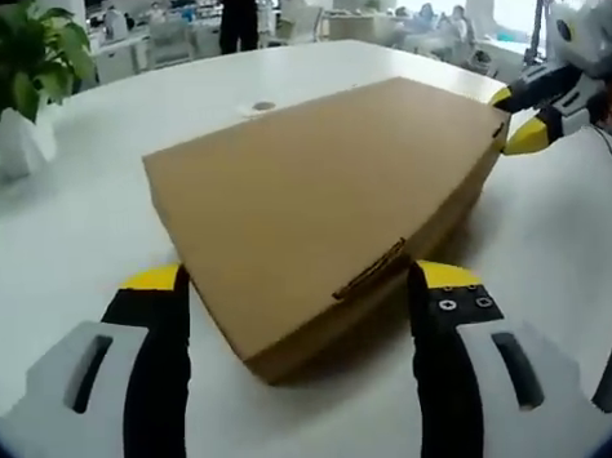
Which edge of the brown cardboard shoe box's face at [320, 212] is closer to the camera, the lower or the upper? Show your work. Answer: Normal (right, down, forward): [0.00, -0.67, -0.75]
Result: The lower edge.
